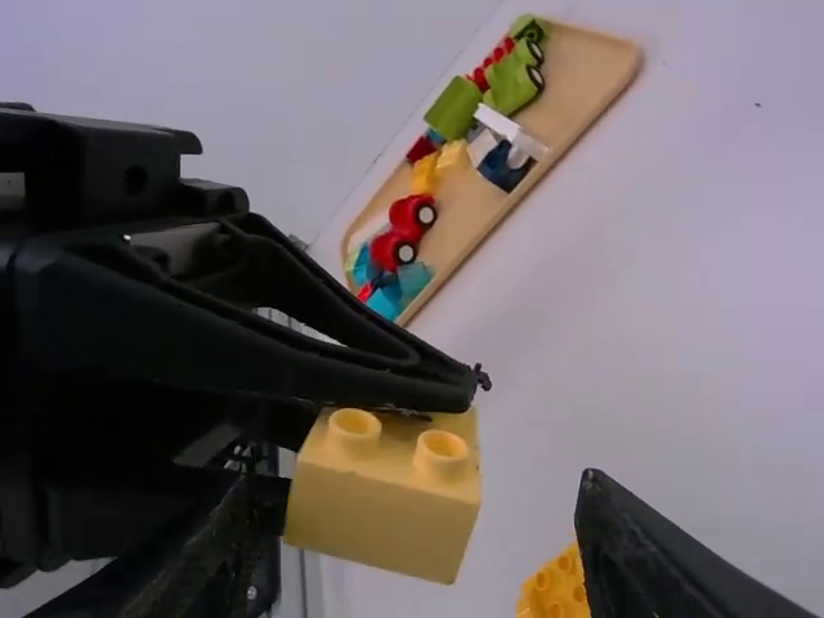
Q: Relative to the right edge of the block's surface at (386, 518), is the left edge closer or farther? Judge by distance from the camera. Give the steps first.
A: Normal (right, down, forward): [-0.12, 0.26, -0.96]
Result: Farther.
